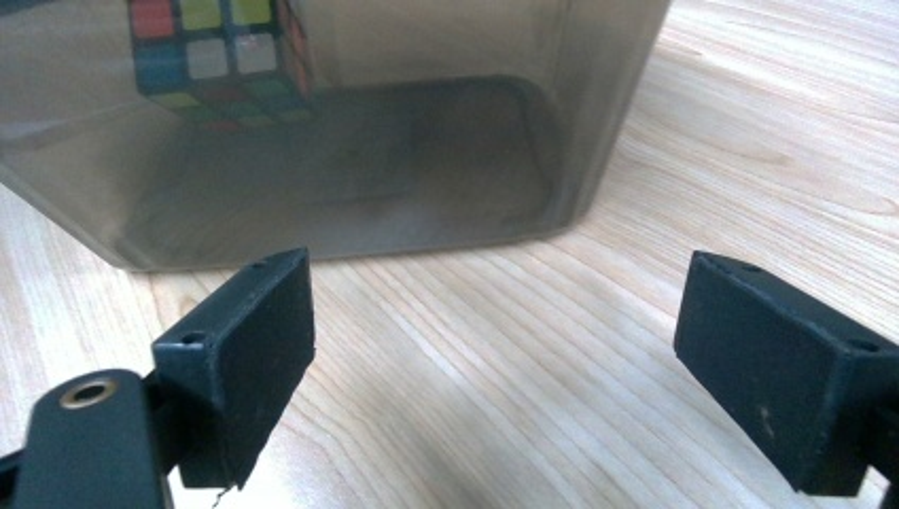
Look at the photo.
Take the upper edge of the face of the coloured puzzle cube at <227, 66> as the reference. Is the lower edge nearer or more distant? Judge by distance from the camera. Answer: More distant
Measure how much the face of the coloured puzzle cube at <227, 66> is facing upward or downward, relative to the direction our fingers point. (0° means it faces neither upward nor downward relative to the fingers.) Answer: 37 deg down
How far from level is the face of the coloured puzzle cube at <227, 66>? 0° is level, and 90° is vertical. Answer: 86 deg
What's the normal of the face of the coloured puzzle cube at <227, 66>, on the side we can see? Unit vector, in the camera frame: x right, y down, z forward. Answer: (0.07, 0.81, -0.58)
